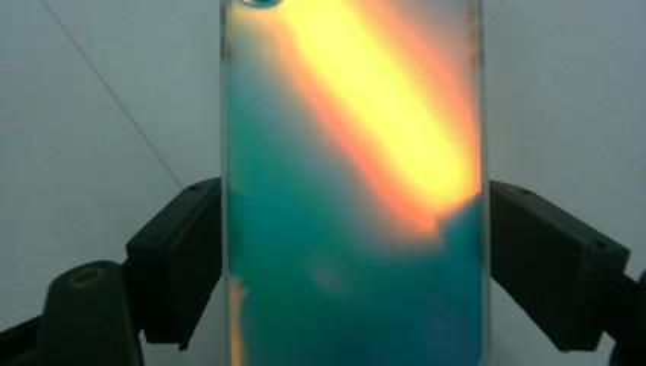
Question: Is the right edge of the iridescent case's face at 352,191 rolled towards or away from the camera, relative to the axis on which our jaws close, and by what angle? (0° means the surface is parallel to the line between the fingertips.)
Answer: Away from the camera by 2 degrees

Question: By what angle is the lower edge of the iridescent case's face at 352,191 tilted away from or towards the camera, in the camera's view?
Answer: Towards the camera by 2 degrees

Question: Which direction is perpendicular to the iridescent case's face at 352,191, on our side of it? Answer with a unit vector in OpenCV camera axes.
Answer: [0.04, -0.06, -1.00]

